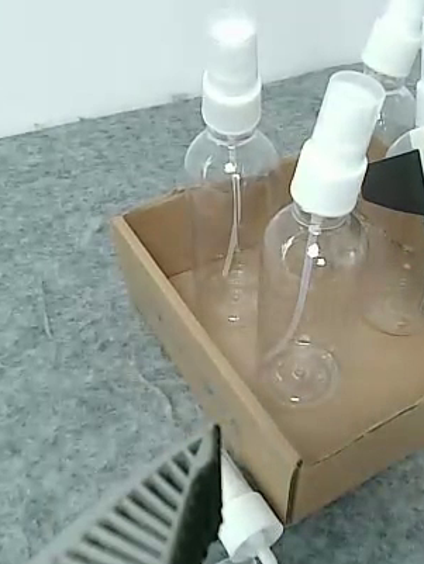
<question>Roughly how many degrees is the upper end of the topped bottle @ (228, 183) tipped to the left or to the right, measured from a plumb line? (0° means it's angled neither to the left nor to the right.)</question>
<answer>2° right.</answer>
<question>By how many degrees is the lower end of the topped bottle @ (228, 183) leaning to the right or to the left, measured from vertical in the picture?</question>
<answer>3° left.</answer>
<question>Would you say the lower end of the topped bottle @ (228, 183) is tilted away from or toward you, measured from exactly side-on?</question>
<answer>Away.</answer>
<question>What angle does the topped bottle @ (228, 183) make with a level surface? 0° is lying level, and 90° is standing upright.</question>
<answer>84°.</answer>
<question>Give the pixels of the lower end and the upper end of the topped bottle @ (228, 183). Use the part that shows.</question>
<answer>(220, 335) and (236, 12)</answer>
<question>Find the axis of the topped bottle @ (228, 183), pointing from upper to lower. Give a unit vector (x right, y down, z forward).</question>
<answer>(-0.02, 0.65, 0.76)</answer>
